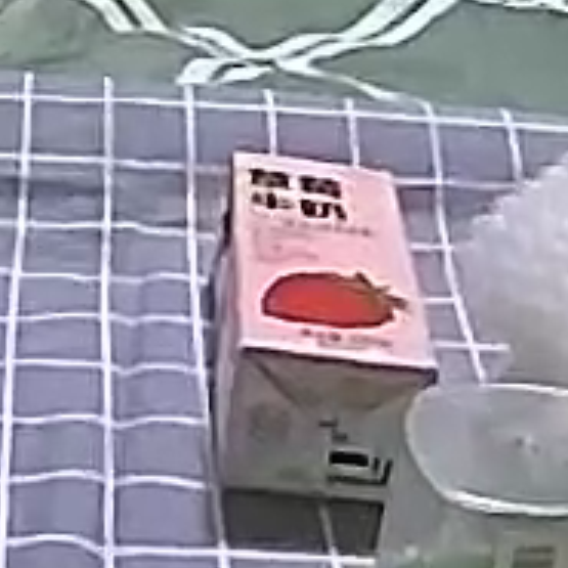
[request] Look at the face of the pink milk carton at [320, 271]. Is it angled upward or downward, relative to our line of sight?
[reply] up
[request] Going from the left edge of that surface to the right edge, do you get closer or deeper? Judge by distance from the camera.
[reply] deeper
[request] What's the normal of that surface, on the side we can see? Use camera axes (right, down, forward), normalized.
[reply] [0.14, -0.89, -0.44]
